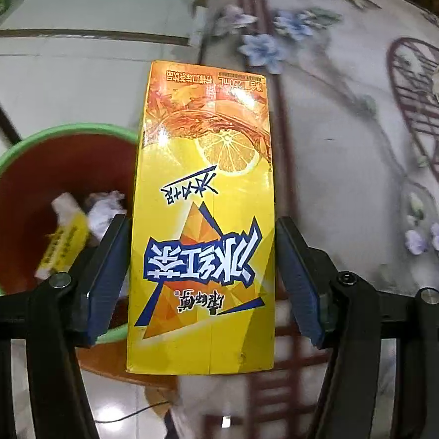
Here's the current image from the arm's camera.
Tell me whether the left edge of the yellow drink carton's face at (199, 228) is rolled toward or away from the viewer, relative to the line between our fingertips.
Toward

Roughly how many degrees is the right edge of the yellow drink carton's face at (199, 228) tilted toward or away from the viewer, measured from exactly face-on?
9° away

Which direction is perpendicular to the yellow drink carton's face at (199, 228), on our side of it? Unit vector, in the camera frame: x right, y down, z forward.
[0.22, -0.16, -0.96]

